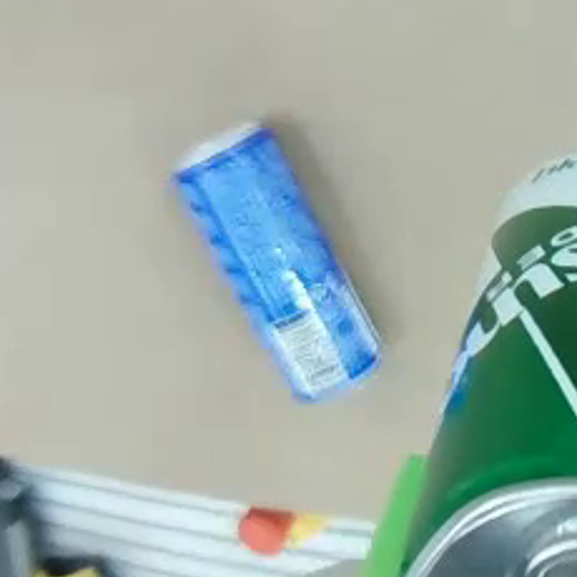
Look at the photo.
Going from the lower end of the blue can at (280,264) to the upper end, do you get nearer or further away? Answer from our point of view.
nearer
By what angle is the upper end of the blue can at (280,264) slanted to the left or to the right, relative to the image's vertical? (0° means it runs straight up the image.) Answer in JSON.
{"direction": "left", "degrees": 27}
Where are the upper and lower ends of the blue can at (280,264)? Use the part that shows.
(218,136) and (346,389)
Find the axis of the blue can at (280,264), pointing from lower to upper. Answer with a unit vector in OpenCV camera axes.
x=-0.45, y=-0.86, z=-0.23
